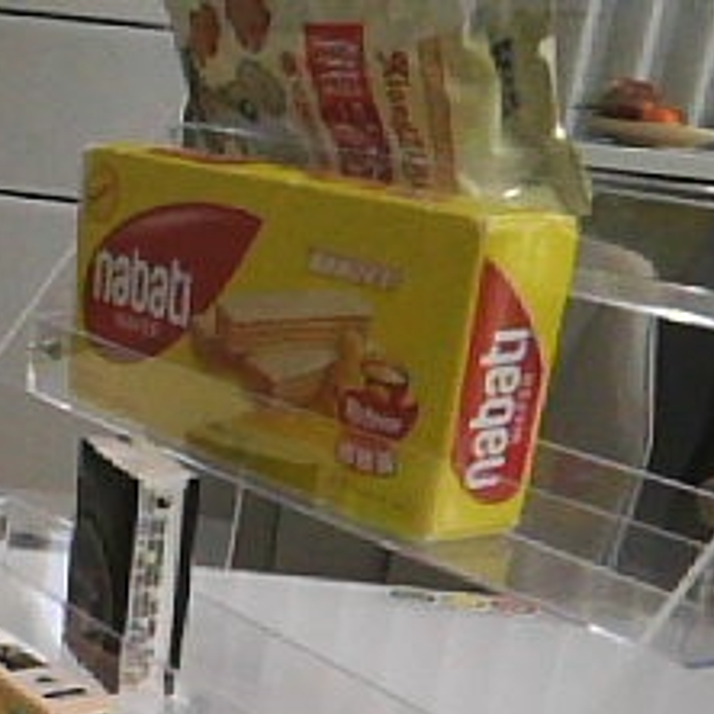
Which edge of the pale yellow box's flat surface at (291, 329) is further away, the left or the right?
the left edge

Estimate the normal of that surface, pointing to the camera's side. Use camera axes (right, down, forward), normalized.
x=-0.73, y=0.02, z=-0.68

